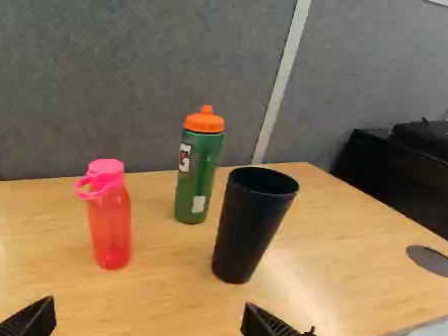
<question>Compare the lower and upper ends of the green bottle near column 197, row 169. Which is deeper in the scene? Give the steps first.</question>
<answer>Ends: upper column 205, row 105; lower column 190, row 224
Axis, lower to upper (right, down, forward): x=0.14, y=-0.94, z=-0.31
Result: lower</answer>
